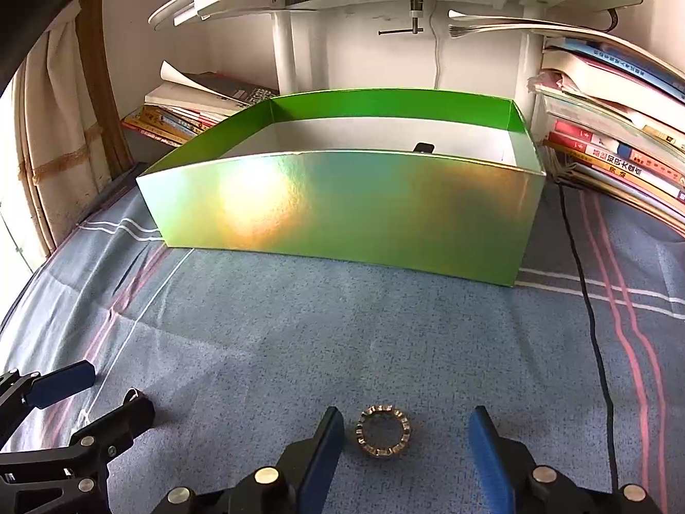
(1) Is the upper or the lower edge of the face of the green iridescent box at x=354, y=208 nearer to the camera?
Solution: upper
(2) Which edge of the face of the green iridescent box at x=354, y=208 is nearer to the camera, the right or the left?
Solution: right
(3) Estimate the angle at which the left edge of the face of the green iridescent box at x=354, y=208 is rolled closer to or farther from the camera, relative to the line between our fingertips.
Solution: farther by 12 deg
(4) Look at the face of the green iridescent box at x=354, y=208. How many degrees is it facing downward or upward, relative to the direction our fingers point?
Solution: down by 40 deg
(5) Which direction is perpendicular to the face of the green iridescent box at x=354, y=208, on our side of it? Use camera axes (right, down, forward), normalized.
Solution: [-0.34, 0.64, -0.69]
